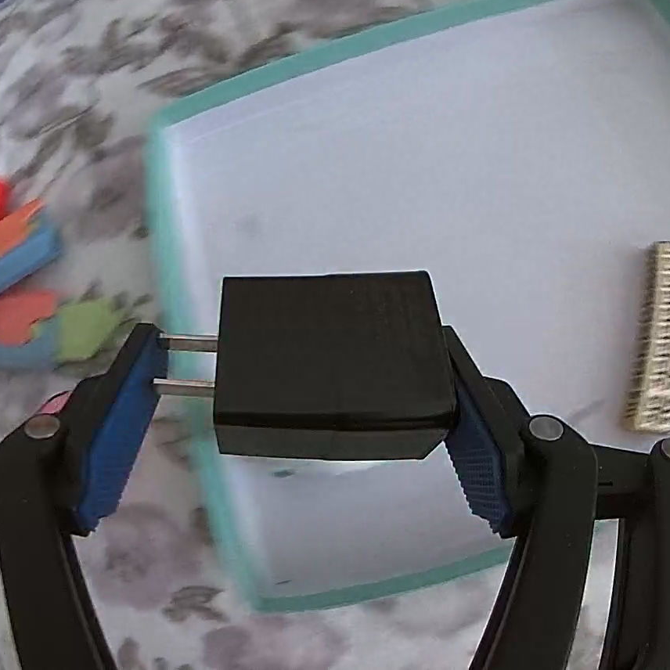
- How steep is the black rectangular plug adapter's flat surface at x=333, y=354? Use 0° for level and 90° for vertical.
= 27 degrees
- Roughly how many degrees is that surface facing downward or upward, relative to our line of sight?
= upward by 28 degrees
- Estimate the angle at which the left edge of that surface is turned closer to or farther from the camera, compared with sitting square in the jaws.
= farther from the camera by 1 degree
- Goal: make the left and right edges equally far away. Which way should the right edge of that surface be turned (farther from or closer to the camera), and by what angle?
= turn it closer to the camera by 4 degrees
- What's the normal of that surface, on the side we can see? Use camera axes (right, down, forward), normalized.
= x=0.06, y=-0.51, z=-0.86
